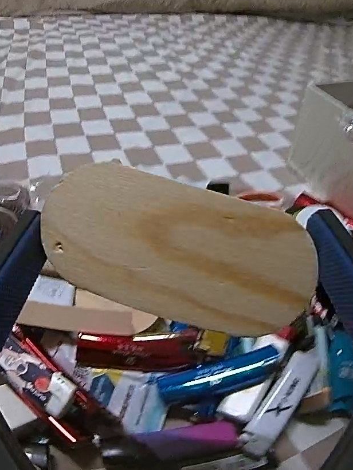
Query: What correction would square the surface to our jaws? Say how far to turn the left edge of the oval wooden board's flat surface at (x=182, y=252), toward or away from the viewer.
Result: Turn it 2 degrees toward the viewer
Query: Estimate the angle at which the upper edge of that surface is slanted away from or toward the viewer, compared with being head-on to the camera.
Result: 6 degrees toward
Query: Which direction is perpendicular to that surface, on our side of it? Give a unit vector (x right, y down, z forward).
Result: x=-0.02, y=0.06, z=-1.00
